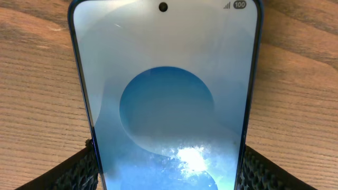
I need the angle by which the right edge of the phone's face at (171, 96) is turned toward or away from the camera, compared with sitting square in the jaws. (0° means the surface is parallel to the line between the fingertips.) 1° toward the camera
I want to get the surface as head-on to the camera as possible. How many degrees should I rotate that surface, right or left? turn it 1° right
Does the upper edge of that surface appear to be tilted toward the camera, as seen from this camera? yep
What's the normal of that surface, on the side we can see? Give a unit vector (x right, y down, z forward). [-0.02, 0.33, -0.94]
